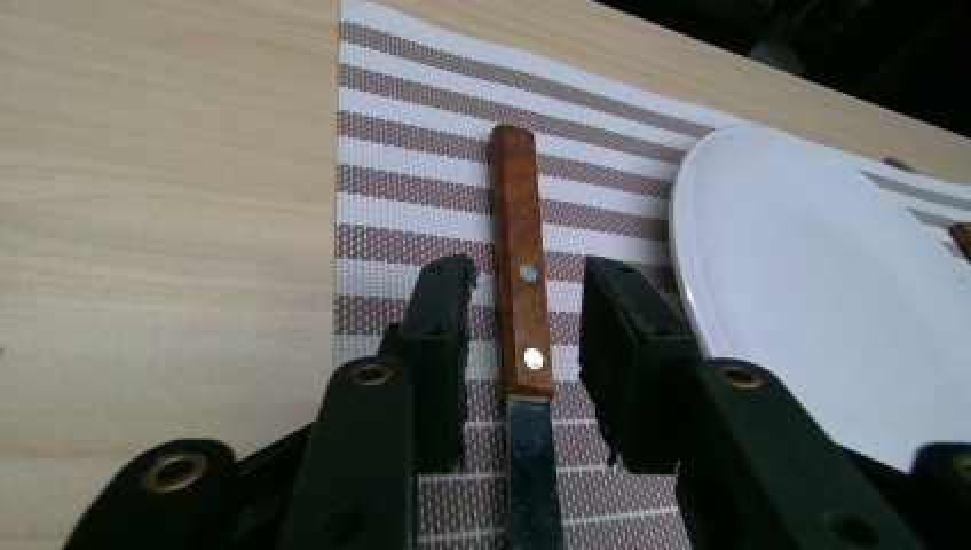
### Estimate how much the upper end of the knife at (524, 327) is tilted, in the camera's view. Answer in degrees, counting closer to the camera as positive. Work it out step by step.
Ends: upper (514, 125); lower (535, 547)
Axis, lower to upper (right, down, forward): [-0.01, -0.88, 0.47]
Result: -26

